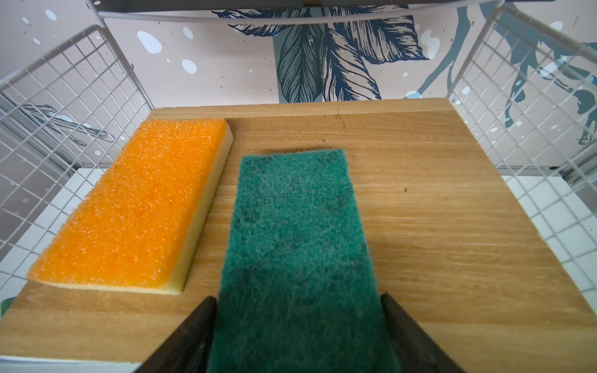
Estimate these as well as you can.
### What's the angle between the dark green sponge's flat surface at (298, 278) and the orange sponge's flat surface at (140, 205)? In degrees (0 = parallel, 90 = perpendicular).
1°

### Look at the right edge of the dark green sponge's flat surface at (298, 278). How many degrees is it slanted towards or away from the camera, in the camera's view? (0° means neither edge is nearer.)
towards by 3°

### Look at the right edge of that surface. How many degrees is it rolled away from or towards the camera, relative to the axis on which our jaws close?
towards by 3°

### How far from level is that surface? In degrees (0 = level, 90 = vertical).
0°

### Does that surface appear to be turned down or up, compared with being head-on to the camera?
up

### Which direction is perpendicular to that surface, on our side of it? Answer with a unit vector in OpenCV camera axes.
[-0.05, -0.60, -0.80]

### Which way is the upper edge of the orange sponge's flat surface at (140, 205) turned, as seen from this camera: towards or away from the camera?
away

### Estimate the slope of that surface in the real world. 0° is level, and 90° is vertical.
1°

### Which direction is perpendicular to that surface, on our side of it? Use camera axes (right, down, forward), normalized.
[-0.06, -0.58, -0.81]

